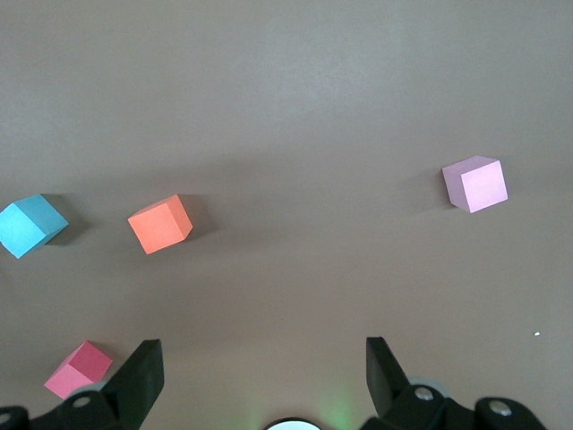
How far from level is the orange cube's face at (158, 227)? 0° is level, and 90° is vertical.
1 degree
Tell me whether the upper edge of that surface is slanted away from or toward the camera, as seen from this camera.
toward the camera
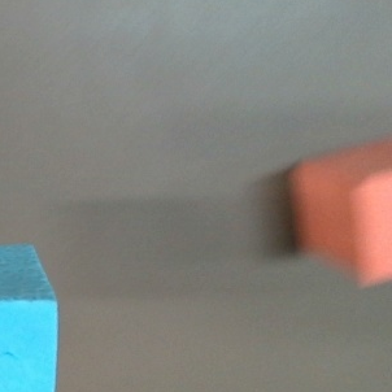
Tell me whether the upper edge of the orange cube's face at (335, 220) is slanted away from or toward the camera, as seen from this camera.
toward the camera
